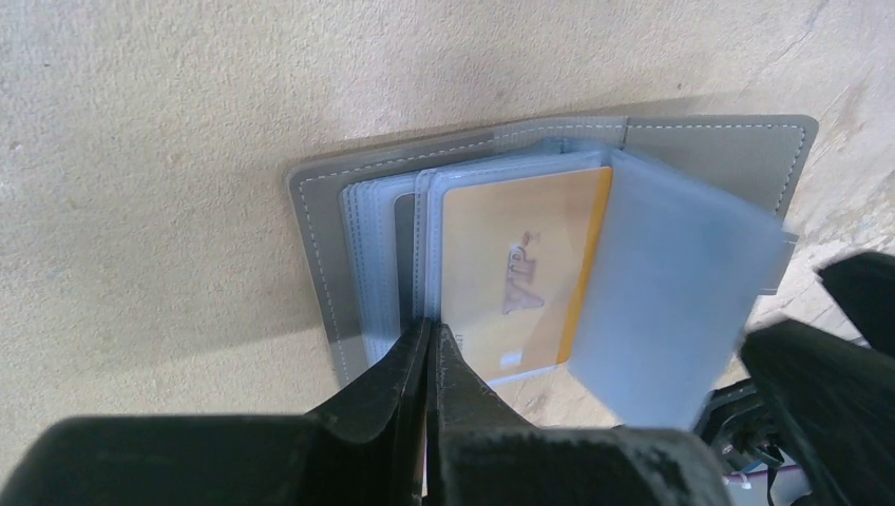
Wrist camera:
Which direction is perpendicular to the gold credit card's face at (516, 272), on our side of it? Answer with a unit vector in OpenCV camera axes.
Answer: x=0.31, y=0.55, z=-0.77
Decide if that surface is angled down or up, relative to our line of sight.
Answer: Down
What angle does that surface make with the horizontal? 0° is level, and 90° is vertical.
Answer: 4°
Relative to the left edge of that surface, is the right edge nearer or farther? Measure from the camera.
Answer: Farther
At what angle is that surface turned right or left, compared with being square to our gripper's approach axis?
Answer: 19° right
